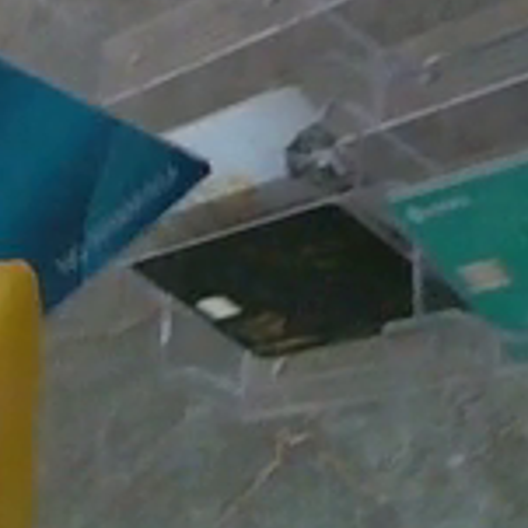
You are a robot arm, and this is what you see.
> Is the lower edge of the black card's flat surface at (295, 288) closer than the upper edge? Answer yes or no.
No.
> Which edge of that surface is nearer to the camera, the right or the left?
Right.
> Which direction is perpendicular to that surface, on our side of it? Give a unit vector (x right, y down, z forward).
x=-0.31, y=0.83, z=-0.47
